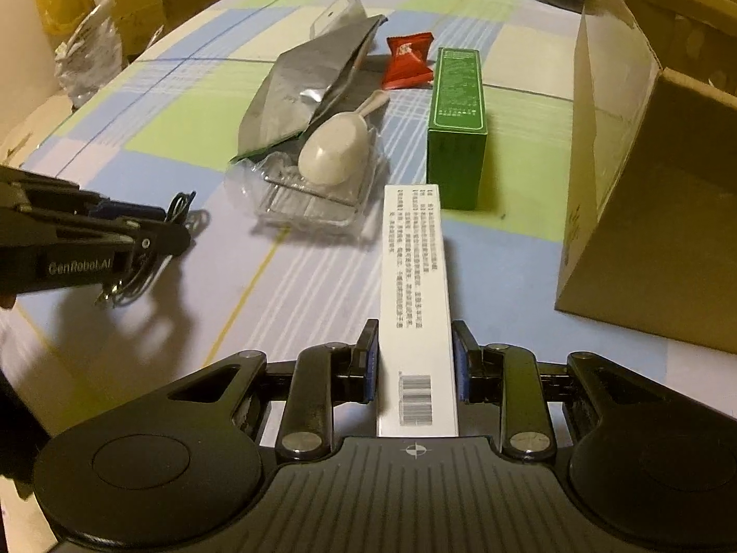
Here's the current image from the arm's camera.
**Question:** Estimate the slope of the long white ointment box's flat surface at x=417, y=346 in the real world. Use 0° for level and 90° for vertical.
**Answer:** 4 degrees

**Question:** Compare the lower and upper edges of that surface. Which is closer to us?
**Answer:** lower

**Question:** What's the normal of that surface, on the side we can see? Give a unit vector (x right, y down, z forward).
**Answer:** x=-0.11, y=-0.60, z=-0.79

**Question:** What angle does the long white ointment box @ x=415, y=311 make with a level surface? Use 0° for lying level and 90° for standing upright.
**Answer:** 4 degrees

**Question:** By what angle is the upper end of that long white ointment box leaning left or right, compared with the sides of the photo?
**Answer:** left by 3 degrees

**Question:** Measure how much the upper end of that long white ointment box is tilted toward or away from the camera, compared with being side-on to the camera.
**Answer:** away by 35 degrees

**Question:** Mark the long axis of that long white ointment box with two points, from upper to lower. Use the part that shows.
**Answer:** x=409, y=184 and x=421, y=438

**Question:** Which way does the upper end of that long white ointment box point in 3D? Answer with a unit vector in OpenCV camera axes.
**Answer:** x=0.04, y=-0.80, z=0.60

